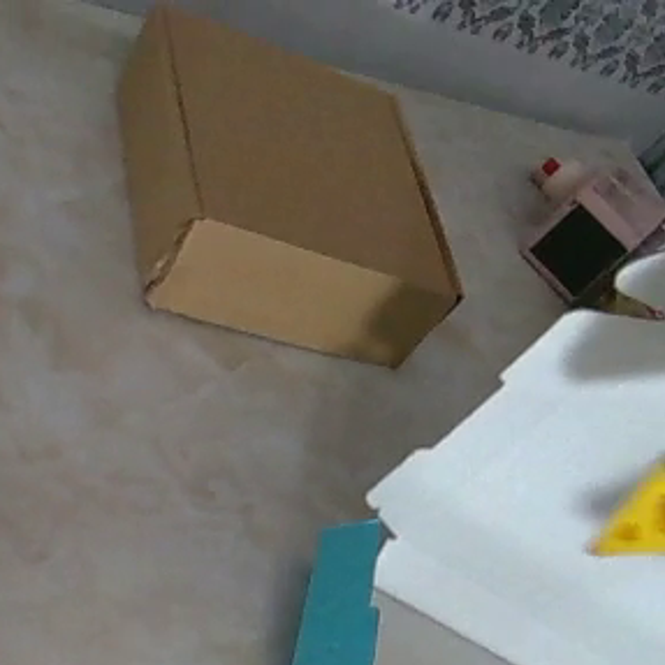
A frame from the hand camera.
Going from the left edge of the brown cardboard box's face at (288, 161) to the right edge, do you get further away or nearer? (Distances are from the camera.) further away
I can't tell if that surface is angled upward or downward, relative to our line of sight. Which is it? up
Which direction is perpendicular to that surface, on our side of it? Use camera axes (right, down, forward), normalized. (0.56, -0.61, -0.56)
